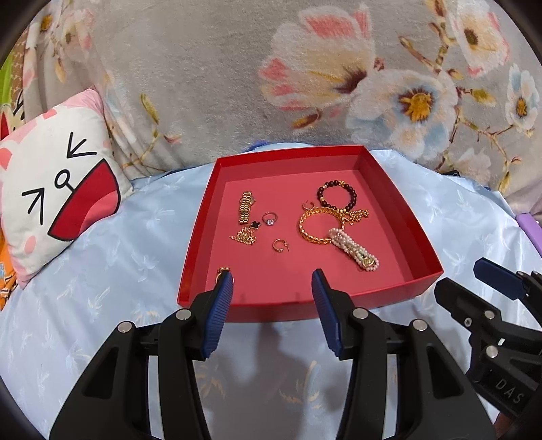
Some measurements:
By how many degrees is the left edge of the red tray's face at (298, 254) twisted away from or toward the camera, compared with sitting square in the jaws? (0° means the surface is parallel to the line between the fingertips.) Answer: 7° away.
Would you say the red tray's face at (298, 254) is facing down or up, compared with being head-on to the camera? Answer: Up.
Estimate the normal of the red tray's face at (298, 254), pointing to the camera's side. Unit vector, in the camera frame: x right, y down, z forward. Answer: x=-0.11, y=-0.68, z=-0.73
